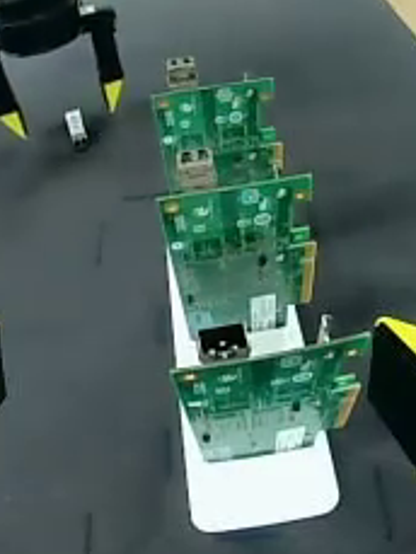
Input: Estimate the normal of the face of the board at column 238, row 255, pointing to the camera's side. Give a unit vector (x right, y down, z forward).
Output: x=0.14, y=0.81, z=-0.57
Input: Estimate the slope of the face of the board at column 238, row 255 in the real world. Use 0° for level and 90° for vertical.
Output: 89°
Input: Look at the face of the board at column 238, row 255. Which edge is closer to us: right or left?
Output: Left
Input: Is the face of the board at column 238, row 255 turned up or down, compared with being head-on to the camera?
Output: Down
